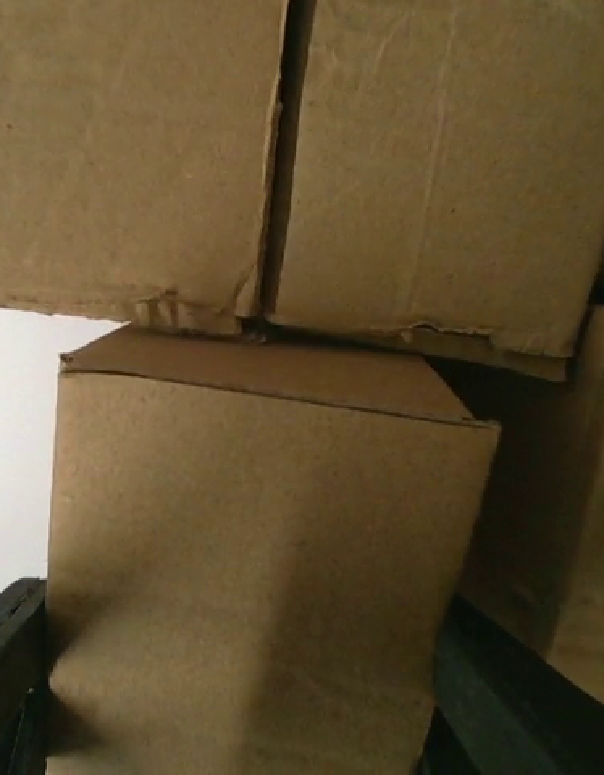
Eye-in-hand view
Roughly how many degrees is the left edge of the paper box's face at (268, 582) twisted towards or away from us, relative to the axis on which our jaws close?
4° away
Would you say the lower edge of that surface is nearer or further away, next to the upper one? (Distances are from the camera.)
further away
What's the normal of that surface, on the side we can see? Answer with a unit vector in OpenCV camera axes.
[0.05, 0.25, -0.97]
